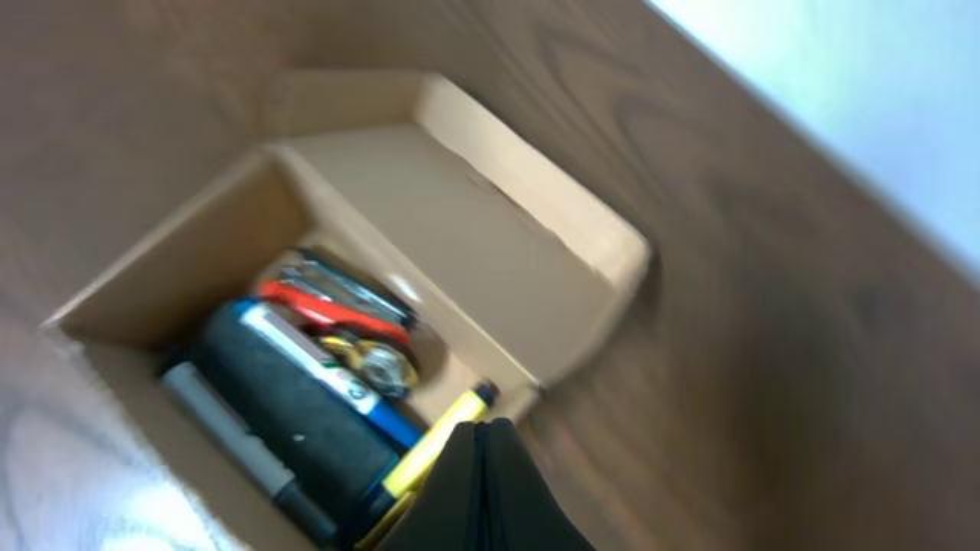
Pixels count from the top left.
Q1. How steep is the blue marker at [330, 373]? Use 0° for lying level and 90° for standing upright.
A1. 10°

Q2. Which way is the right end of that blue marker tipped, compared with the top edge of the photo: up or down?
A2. down

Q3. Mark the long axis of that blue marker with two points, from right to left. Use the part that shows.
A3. [416, 442] and [240, 301]

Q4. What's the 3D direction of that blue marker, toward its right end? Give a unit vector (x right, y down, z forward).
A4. [0.77, 0.64, 0.06]

